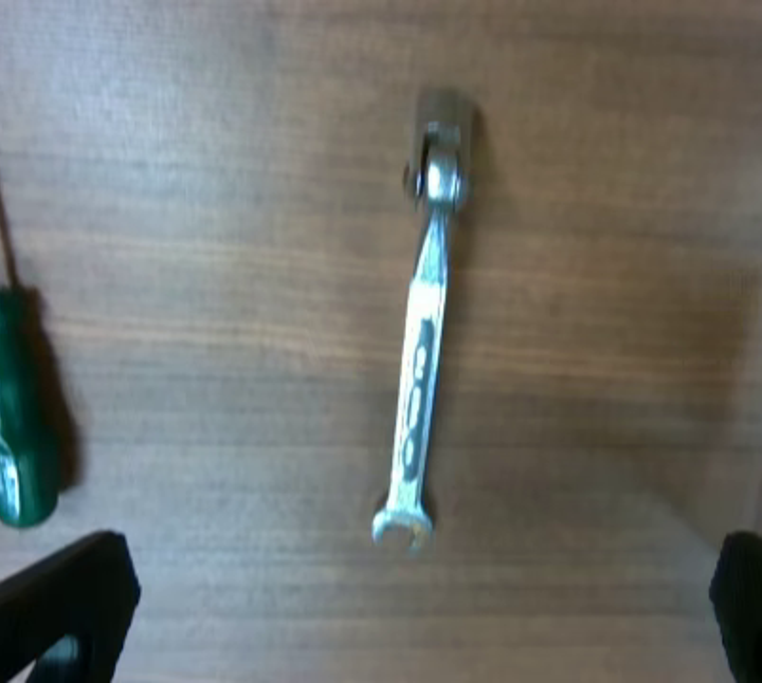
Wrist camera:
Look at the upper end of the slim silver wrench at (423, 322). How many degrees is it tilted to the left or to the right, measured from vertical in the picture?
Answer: right by 5 degrees
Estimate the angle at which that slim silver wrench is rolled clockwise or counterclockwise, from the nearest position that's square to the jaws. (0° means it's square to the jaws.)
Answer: CW by 5 degrees
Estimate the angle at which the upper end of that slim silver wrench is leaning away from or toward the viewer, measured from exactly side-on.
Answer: toward by 28 degrees
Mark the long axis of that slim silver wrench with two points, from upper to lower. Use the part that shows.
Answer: (446, 90) and (402, 550)
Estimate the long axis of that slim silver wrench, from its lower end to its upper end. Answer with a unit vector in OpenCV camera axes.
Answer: (0.06, -0.90, -0.44)
